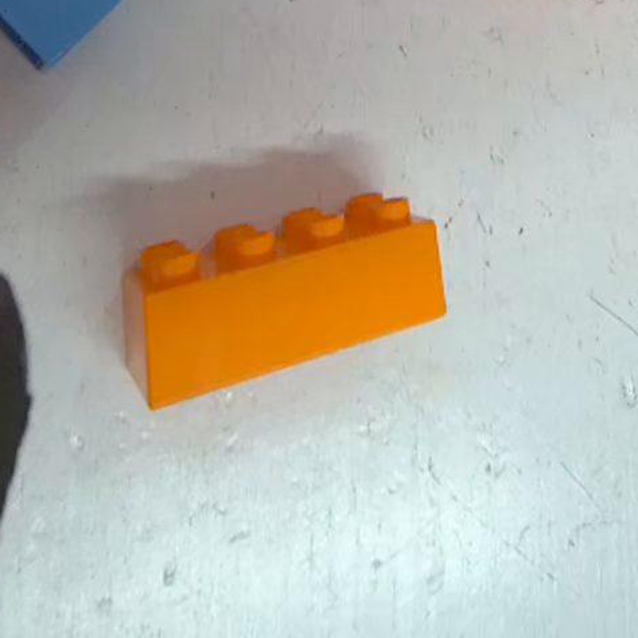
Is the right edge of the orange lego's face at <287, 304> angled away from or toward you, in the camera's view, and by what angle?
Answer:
16° away
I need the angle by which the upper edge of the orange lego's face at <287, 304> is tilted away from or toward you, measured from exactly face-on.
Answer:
10° toward
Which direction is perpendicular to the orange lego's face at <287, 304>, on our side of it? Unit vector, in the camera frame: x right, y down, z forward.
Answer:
(0.31, 0.17, -0.94)
